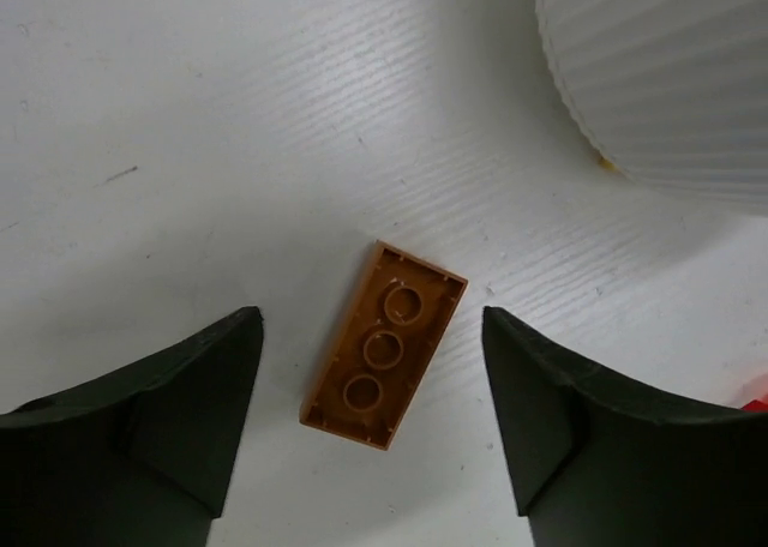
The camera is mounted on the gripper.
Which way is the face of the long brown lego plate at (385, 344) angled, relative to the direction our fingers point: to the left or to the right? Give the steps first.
Normal (right, down, forward): x=0.18, y=0.19, z=-0.96
Fingers: x=0.00, y=-0.79, z=0.62
Result: to the right
